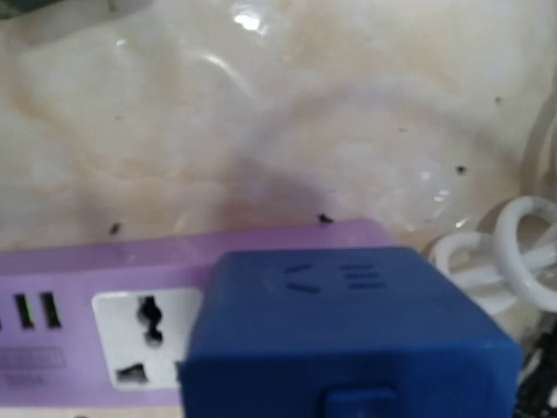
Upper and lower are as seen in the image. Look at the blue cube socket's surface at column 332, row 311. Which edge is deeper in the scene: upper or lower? Upper
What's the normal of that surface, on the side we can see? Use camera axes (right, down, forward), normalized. [-0.01, -0.98, -0.19]
